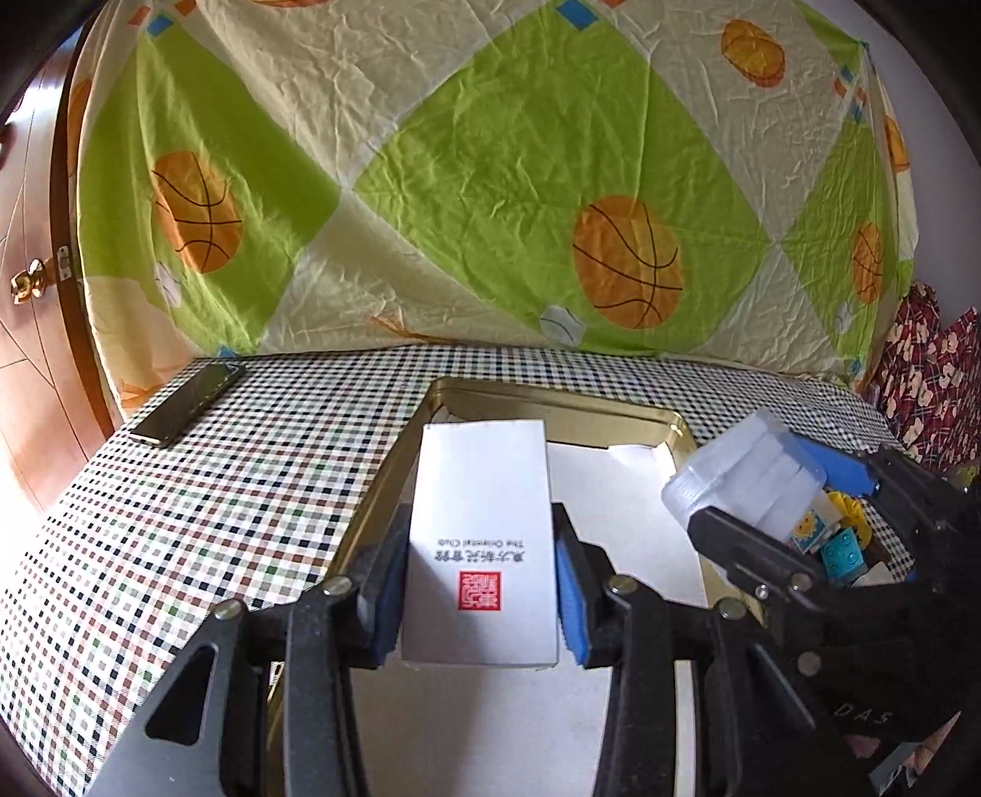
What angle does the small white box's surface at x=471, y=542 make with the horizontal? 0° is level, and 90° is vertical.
20 degrees

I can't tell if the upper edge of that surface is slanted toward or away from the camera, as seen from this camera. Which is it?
away

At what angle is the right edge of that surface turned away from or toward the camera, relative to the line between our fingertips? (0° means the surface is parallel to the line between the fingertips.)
4 degrees toward

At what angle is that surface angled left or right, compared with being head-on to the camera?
5 degrees left

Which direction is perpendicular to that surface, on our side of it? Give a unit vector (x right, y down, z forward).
[-0.03, -0.66, -0.75]

